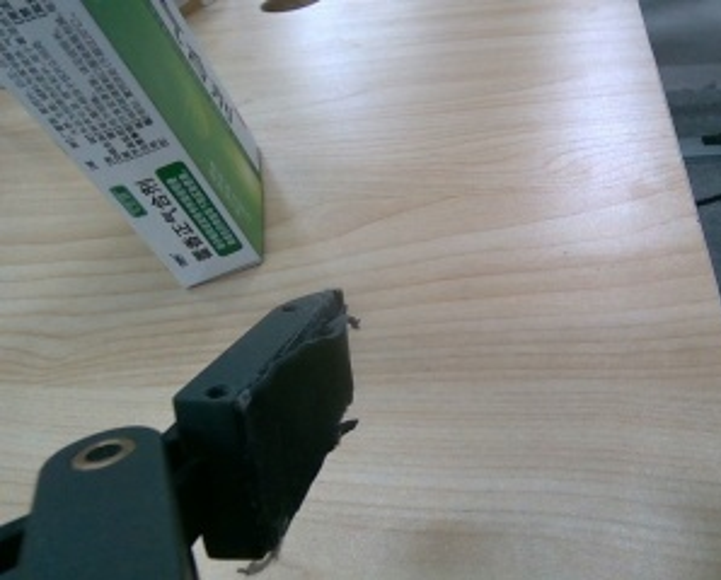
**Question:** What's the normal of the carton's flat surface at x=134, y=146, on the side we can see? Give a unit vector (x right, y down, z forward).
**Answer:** (0.20, 0.64, -0.74)

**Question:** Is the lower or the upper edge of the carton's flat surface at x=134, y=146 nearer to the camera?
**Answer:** upper

